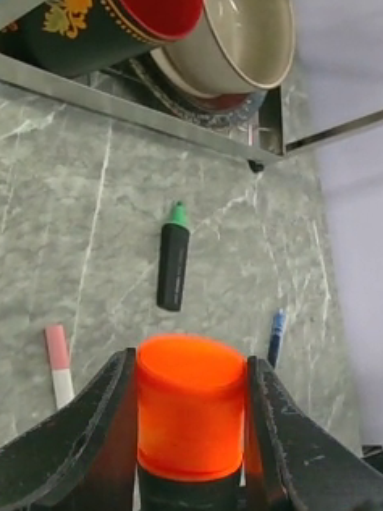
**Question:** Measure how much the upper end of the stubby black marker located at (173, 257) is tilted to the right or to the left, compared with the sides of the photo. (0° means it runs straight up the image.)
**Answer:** 6° right

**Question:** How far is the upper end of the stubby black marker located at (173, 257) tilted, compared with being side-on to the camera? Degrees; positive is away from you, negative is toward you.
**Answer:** 19

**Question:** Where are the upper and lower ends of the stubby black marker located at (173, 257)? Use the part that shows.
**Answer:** (179, 202) and (167, 311)

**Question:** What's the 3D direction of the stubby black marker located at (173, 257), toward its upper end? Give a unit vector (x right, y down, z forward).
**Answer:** [0.09, -0.94, 0.33]

